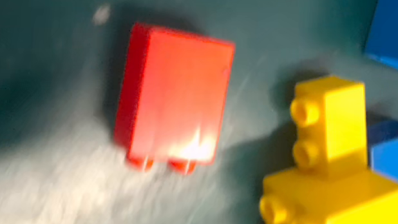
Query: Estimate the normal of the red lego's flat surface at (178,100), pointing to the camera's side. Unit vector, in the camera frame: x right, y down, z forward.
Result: (0.48, 0.28, -0.83)
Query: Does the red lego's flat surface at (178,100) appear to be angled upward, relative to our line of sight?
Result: No.
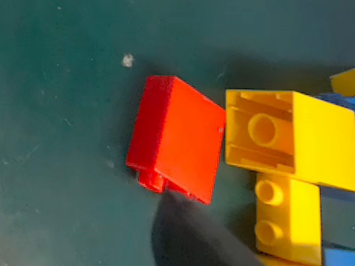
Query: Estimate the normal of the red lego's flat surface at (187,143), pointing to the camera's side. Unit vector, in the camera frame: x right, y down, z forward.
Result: (0.75, 0.07, -0.66)
